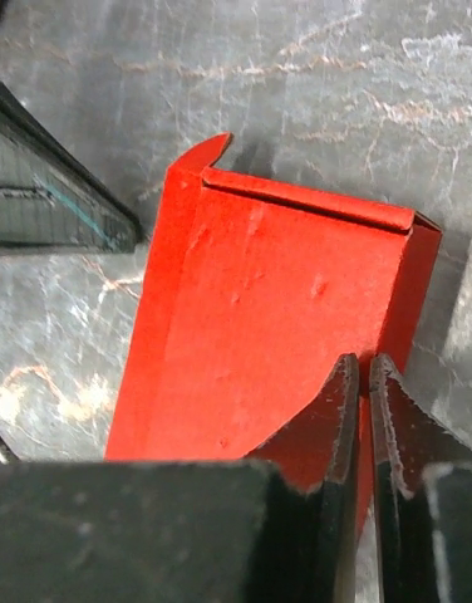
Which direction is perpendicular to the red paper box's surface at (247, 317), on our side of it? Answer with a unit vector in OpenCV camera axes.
(-0.67, -0.03, -0.74)
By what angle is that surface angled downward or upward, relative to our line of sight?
0°
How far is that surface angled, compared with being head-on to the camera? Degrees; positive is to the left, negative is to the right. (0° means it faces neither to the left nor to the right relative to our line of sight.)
41
